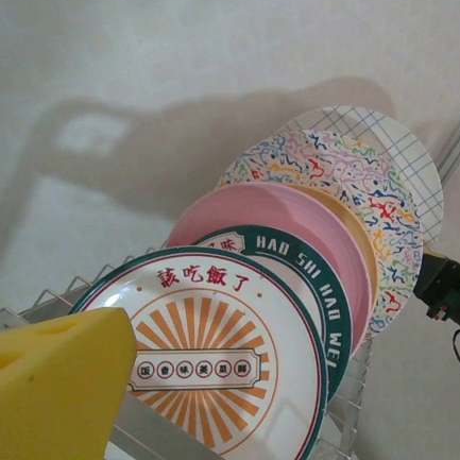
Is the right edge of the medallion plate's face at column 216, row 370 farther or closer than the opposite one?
Closer
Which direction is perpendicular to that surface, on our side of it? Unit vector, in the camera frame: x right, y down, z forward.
x=-0.15, y=-0.11, z=-0.98
